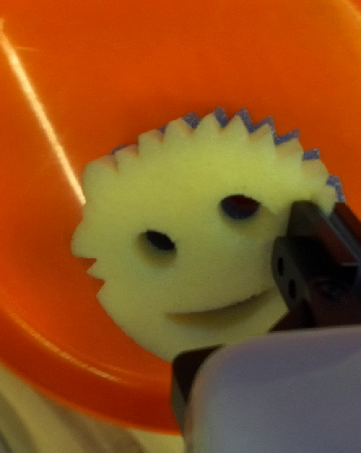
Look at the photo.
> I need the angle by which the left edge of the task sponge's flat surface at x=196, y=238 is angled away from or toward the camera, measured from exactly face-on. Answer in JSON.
{"direction": "away", "degrees": 6}
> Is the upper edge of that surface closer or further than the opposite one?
Closer.
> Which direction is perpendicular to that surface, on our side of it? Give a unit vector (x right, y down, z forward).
x=-0.13, y=0.44, z=-0.89
